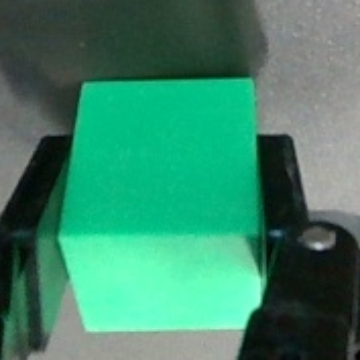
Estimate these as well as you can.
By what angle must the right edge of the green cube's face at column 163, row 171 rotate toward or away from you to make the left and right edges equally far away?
turn it away from me by 3 degrees

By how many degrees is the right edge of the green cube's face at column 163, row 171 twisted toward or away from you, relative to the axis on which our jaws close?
away by 1 degree

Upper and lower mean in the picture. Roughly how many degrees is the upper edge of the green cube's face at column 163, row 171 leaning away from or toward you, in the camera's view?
away by 33 degrees

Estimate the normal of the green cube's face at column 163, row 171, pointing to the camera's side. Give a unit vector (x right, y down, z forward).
[-0.03, -0.54, -0.84]

